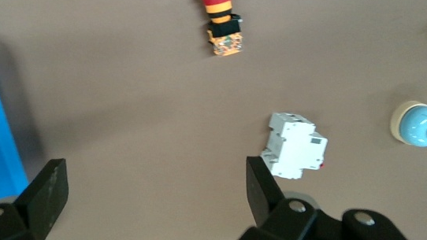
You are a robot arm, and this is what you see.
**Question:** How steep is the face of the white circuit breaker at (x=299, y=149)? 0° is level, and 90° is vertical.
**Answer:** 0 deg

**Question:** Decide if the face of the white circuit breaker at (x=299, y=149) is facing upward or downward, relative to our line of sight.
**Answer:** down

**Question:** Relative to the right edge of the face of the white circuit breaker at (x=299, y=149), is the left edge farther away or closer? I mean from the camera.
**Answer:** closer

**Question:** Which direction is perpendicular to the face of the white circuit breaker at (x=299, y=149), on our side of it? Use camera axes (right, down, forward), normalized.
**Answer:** [0.27, 0.37, -0.89]

